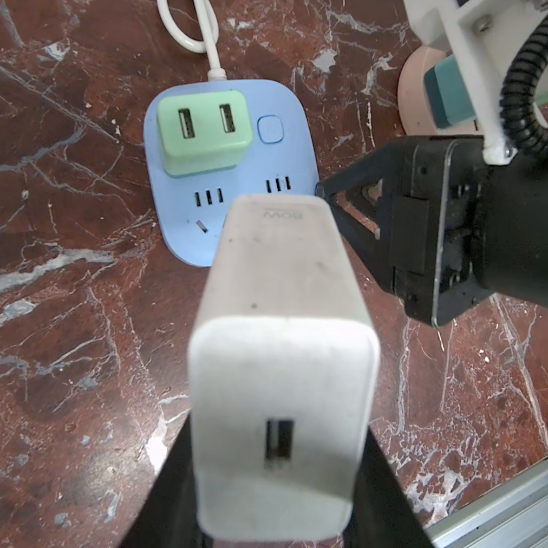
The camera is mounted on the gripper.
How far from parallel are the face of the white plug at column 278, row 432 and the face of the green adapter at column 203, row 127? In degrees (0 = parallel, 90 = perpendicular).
30°
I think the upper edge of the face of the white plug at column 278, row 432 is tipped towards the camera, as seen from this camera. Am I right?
yes
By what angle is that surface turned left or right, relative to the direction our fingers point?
0°
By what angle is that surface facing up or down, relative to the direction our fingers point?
up by 5°
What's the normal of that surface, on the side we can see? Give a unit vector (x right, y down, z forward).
[-0.01, 0.49, -0.87]
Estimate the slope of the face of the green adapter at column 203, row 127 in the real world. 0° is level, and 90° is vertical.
2°
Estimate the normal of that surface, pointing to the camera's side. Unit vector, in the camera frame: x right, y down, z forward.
[0.29, 0.08, -0.95]
